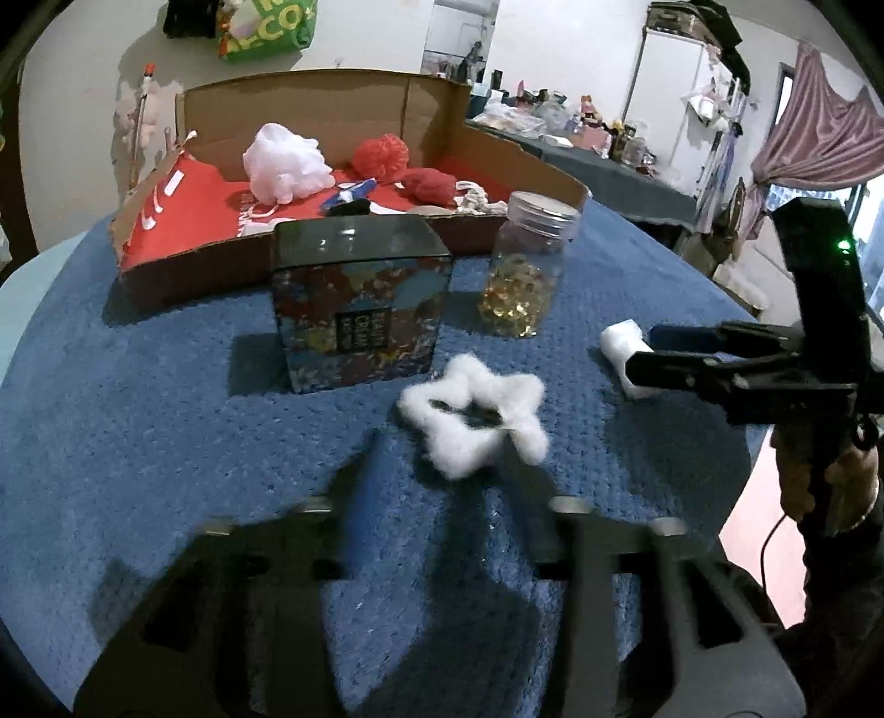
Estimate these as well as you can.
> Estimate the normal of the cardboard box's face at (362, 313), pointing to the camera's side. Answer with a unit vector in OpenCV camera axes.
[0.35, 0.70, -0.63]
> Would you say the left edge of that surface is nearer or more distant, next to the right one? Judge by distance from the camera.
Nearer.
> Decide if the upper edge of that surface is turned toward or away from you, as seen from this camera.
Toward me.
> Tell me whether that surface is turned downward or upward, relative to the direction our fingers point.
Downward.
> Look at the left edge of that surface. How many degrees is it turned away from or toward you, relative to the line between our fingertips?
Toward me by 20 deg.
